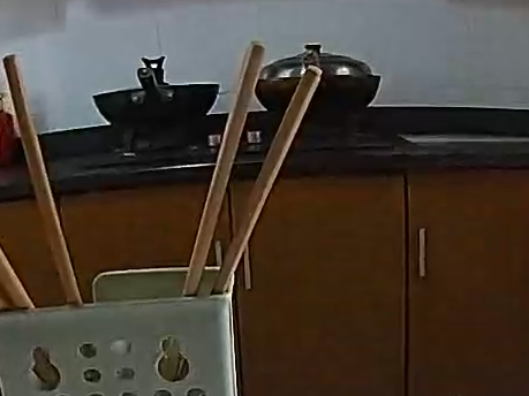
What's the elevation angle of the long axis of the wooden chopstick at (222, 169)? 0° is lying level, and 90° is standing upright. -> 65 degrees
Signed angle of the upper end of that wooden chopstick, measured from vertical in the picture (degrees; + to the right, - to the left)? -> 15
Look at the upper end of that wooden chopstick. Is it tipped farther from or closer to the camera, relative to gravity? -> closer to the camera
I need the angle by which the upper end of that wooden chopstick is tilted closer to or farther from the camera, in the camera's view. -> 23 degrees closer to the camera
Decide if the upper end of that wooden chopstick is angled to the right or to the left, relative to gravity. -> to the right
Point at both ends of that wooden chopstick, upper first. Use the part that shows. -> (258, 43) and (188, 296)
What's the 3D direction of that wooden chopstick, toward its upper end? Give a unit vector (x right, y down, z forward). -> (0.27, -0.88, -0.39)
